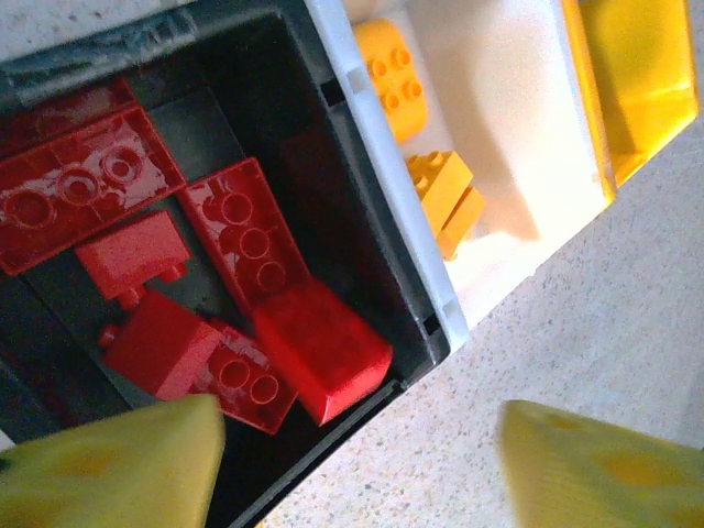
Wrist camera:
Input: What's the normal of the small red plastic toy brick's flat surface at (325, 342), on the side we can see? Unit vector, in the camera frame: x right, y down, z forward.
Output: (0.02, -0.70, -0.71)
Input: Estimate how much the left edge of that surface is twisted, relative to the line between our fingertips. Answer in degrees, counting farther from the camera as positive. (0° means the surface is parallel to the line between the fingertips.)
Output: -2
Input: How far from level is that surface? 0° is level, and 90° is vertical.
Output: 58 deg
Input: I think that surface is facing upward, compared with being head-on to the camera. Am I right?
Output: Yes
